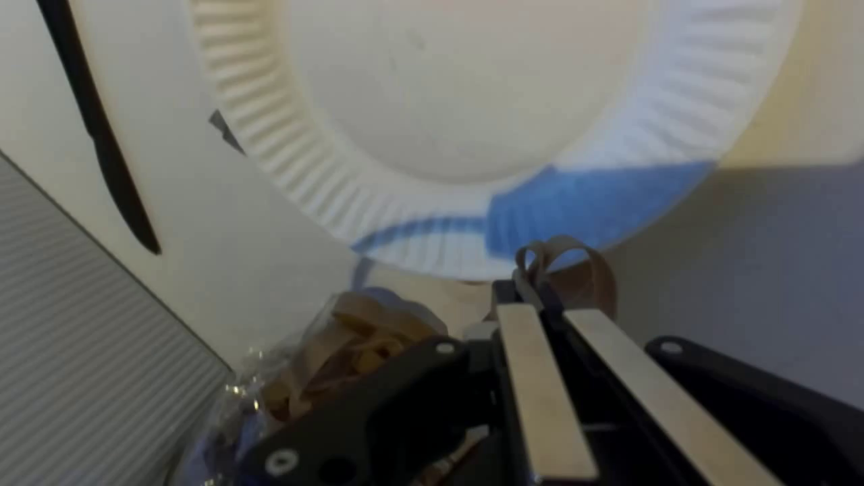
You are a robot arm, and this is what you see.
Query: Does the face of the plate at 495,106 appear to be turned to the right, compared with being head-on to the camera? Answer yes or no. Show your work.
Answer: Normal (right, down, forward): x=-0.32, y=0.38, z=-0.87
Result: No
